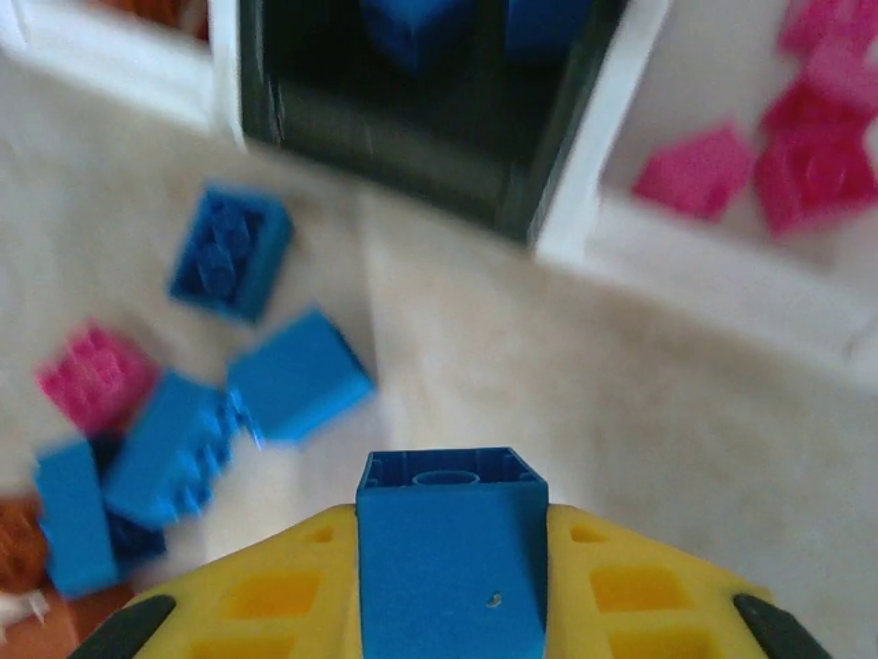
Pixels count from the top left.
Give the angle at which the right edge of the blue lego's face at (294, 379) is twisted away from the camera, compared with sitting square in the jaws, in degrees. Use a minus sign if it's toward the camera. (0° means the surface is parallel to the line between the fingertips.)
-4
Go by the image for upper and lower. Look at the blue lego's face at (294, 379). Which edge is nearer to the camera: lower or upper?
The lower edge.
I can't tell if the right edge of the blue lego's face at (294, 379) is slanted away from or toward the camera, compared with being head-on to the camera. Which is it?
Toward the camera.
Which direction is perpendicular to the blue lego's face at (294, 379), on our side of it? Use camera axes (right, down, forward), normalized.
[-0.07, -0.23, -0.97]
